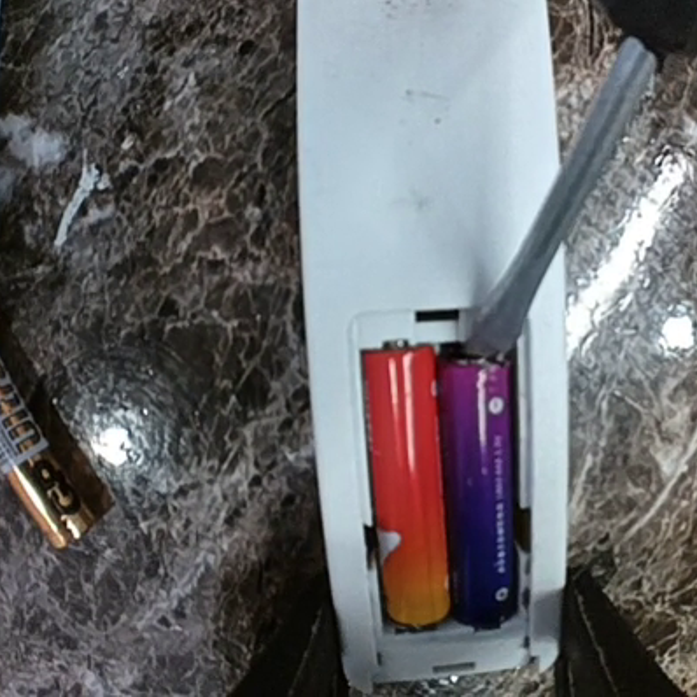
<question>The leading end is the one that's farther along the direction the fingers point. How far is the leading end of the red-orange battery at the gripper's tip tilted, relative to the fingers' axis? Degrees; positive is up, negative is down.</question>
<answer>70</answer>
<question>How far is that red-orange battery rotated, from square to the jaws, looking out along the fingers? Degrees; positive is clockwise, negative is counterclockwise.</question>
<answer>-2</answer>
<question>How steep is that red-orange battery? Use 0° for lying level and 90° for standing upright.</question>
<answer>3°.</answer>
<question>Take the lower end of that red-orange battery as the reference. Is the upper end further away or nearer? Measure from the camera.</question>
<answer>Nearer.</answer>
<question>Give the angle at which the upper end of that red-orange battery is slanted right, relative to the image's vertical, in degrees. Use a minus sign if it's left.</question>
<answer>-4</answer>
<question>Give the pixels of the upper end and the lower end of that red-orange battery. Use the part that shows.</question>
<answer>column 398, row 343 and column 419, row 626</answer>
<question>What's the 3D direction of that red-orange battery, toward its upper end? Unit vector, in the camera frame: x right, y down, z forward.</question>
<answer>x=-0.07, y=-0.98, z=-0.17</answer>
